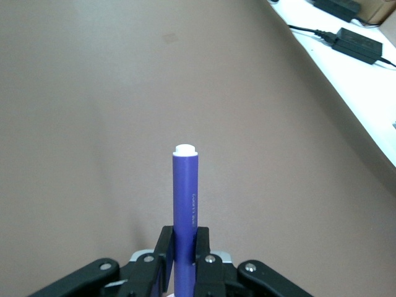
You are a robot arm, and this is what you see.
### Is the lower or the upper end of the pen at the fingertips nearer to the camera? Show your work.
Ends: lower (184, 296); upper (186, 144)
Axis, upper to lower (right, down, forward): (-0.02, 0.99, 0.10)
Result: the upper end

